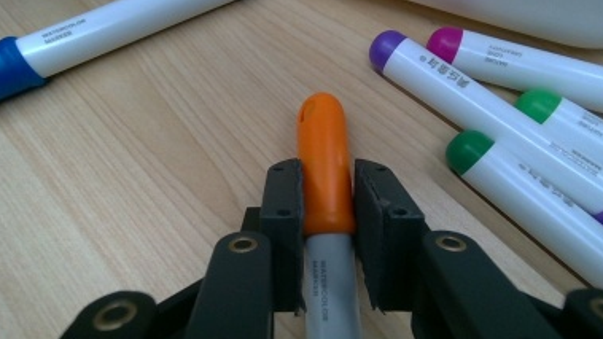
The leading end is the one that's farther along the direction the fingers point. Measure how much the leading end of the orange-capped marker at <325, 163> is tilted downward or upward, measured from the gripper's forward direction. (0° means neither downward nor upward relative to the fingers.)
47° upward
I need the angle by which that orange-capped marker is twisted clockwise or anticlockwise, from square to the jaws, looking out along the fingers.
4° anticlockwise
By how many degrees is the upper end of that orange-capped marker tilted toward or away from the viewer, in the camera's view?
27° away from the viewer
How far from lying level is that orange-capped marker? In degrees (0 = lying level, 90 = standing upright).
3°
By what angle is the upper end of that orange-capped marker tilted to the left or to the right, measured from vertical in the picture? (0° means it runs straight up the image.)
5° to the left
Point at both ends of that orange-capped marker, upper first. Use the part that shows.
<319, 93> and <332, 234>
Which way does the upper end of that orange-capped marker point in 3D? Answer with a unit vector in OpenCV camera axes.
x=-0.05, y=-0.90, z=0.42
